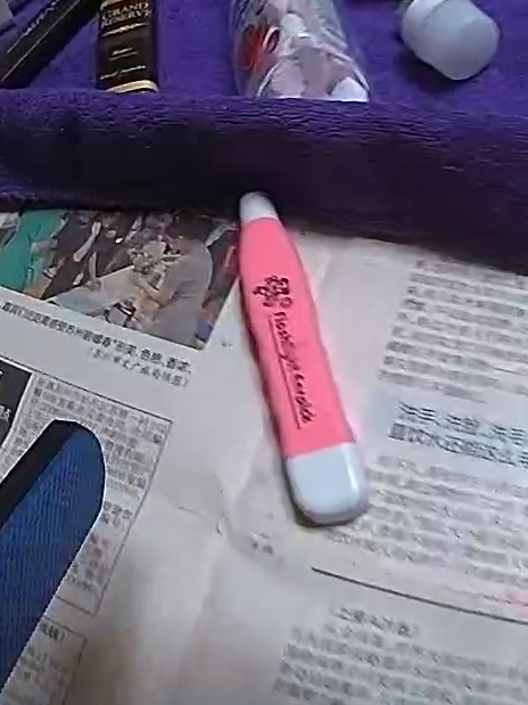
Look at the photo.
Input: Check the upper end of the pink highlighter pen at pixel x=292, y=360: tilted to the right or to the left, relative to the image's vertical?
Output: left
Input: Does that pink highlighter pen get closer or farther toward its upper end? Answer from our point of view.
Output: farther
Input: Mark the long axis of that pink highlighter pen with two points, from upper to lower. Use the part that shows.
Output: x=254, y=193 and x=336, y=526
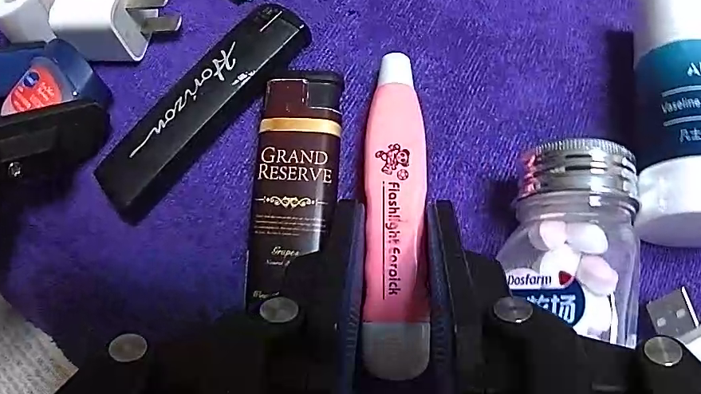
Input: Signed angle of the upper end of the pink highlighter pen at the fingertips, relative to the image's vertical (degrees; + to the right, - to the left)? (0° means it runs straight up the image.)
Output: 0
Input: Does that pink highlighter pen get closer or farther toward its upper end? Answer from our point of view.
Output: farther
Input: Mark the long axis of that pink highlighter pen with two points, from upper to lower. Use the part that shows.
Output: x=393, y=53 and x=394, y=380
